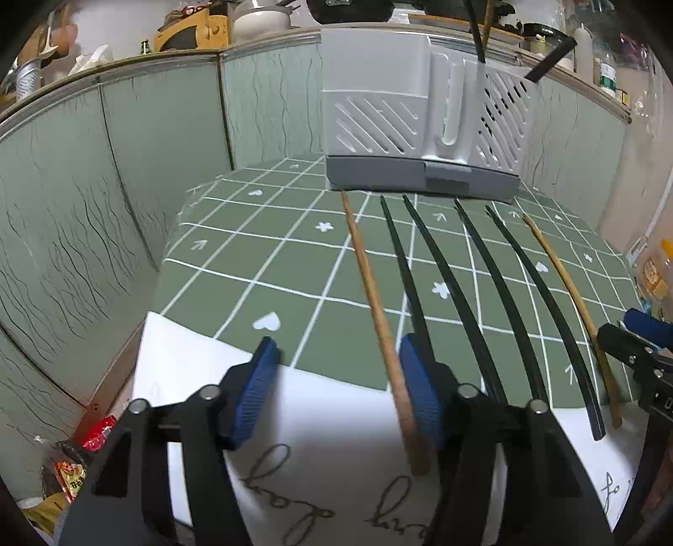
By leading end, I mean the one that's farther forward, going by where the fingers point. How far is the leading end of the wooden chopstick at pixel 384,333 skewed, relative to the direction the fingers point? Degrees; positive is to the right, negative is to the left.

-7

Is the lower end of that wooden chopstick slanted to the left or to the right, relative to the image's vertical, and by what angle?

To the right by 15°.

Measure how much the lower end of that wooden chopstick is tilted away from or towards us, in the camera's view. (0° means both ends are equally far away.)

Towards us by 47°.

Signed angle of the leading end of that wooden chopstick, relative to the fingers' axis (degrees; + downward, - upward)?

-28

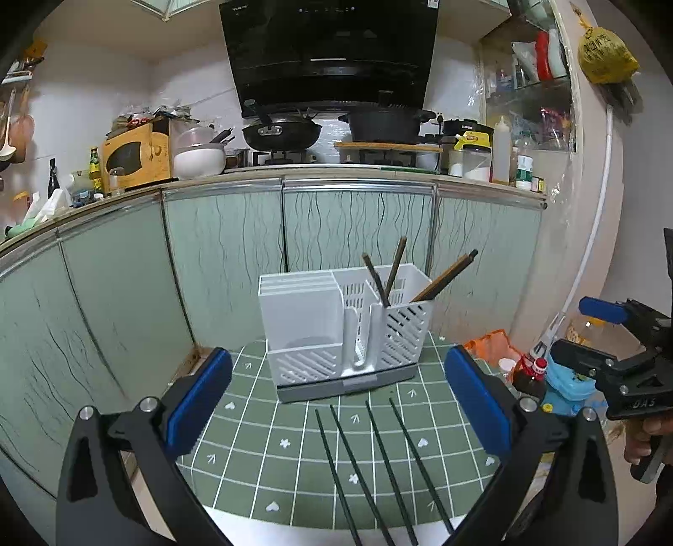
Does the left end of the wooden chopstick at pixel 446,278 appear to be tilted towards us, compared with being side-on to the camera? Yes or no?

No.

